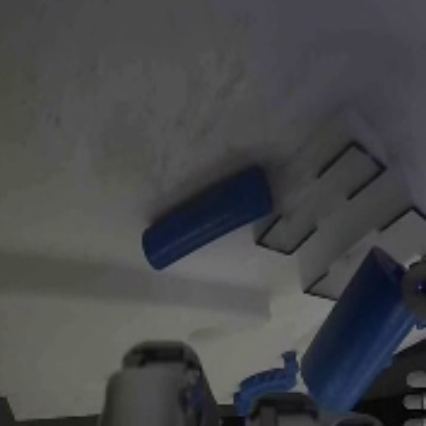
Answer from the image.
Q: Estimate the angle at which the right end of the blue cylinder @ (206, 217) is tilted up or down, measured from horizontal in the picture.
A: 29 deg up.
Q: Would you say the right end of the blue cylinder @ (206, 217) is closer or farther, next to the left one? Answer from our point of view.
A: Closer.
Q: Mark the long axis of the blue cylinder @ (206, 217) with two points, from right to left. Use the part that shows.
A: (268, 186) and (145, 254)
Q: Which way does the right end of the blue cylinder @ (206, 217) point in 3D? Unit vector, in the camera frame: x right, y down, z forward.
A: (0.88, -0.35, -0.32)
